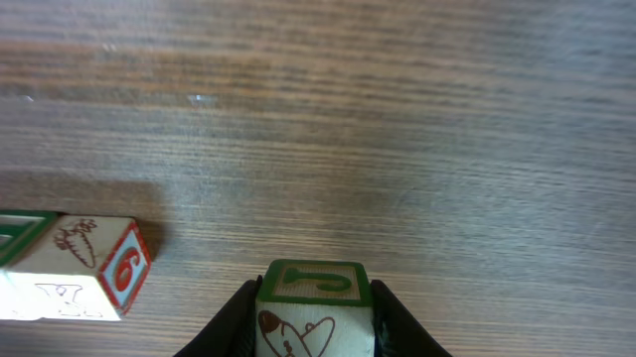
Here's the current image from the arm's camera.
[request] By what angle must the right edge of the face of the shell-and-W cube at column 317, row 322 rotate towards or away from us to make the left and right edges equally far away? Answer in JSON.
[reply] {"turn": "none", "degrees": 0}
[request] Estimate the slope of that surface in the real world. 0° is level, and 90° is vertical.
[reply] 28°
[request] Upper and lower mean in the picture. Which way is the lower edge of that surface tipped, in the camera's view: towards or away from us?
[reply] away
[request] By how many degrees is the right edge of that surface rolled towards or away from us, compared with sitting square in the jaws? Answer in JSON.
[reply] {"direction": "none", "degrees": 0}
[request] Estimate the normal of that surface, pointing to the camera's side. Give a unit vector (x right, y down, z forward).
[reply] (0.01, 0.12, -0.99)
